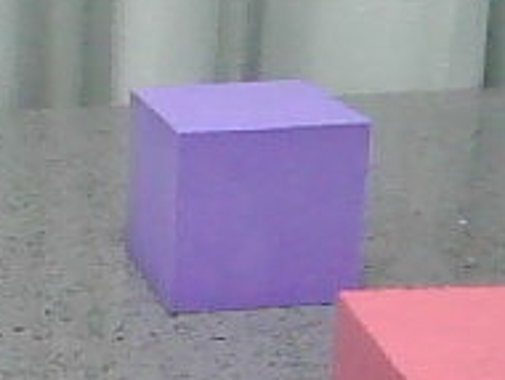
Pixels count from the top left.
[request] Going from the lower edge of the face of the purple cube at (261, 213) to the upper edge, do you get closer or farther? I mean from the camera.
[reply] closer
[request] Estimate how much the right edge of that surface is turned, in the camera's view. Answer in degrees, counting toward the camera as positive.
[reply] -19
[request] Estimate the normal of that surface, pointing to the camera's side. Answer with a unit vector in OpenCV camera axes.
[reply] [0.31, 0.31, -0.90]
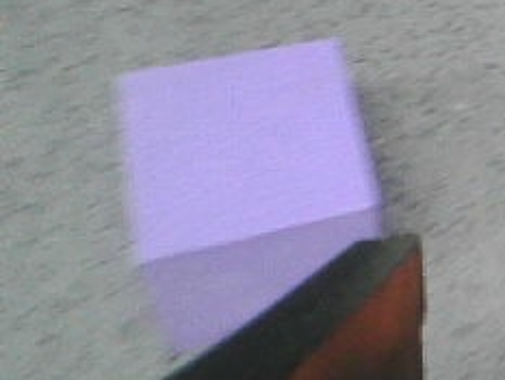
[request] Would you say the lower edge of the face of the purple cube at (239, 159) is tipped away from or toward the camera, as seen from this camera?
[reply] toward
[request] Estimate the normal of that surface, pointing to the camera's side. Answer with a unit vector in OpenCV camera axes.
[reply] [-0.14, -0.51, -0.85]
